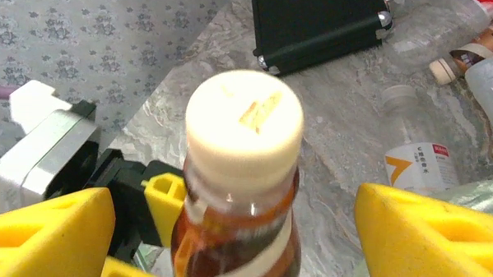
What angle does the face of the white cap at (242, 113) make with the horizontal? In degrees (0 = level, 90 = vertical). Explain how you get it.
Normal (right, down, forward): x=0.05, y=-0.58, z=-0.82
Up: x=-0.47, y=-0.31, z=-0.83
Result: 34 degrees
